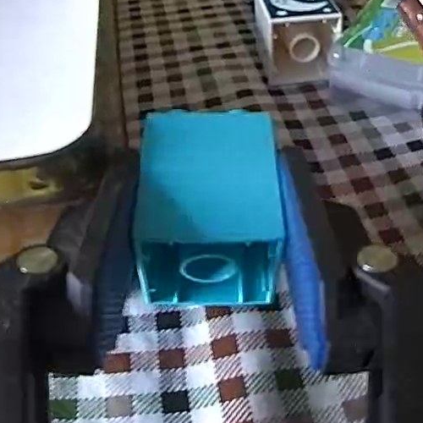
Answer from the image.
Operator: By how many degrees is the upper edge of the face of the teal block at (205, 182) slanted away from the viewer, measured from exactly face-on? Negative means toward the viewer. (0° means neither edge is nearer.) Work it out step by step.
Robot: Normal (right, down, forward): (0.00, -0.57, -0.82)
Result: 38
